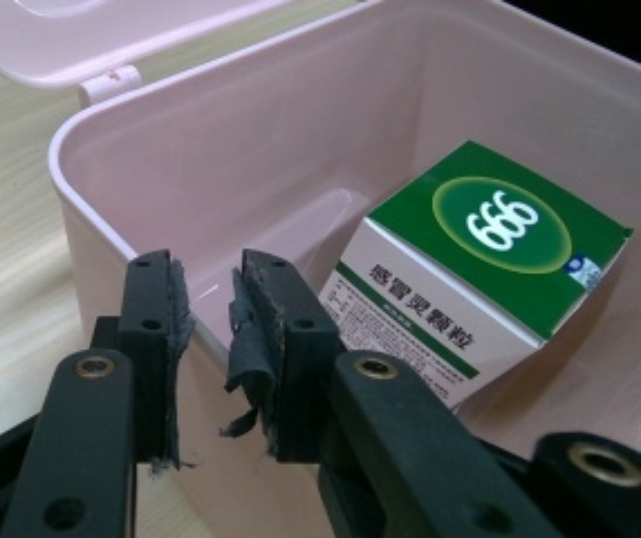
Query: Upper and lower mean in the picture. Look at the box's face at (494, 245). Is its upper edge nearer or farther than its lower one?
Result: farther
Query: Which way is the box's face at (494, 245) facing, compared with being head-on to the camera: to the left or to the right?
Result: to the right
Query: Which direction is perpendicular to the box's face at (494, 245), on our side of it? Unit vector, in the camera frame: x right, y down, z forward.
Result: [0.27, -0.60, -0.76]
